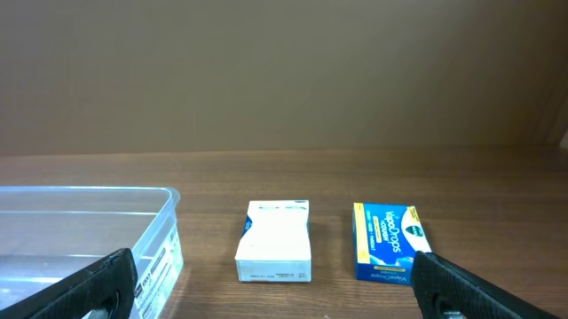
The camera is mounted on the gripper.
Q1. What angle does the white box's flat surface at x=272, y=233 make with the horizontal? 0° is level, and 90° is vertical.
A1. 1 degree

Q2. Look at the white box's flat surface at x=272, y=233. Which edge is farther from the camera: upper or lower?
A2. Upper

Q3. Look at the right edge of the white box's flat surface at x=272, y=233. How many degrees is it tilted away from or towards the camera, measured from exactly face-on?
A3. 5 degrees towards

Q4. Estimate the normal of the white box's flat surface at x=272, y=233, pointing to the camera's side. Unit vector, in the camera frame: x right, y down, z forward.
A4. [-0.04, -0.89, -0.46]

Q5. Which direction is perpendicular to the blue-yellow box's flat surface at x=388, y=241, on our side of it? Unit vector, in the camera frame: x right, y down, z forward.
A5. [-0.07, -0.88, -0.47]

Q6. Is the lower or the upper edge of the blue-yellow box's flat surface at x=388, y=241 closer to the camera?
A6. Lower

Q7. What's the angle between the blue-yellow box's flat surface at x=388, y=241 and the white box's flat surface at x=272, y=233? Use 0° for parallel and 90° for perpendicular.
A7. 2 degrees

